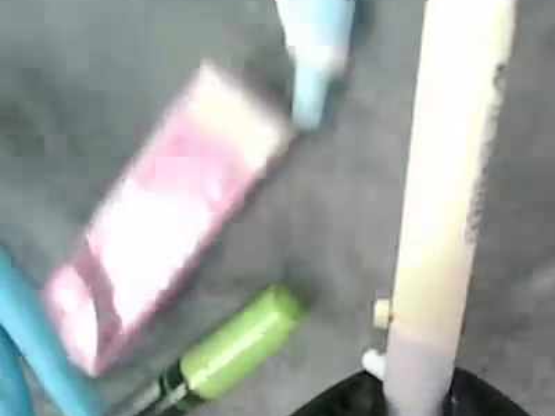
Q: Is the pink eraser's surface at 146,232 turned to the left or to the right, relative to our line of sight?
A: left
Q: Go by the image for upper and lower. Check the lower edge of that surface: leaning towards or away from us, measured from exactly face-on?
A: away
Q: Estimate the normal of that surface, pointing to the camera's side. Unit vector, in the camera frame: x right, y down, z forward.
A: x=-0.23, y=0.20, z=-0.95
